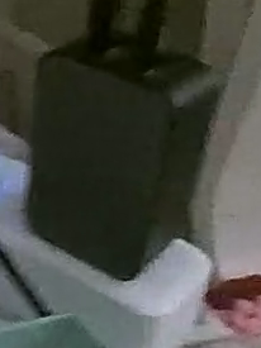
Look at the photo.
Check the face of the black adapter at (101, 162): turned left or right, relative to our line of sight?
left
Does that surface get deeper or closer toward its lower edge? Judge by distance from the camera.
deeper
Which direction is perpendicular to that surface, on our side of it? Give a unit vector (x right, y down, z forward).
(-0.42, 0.36, -0.83)
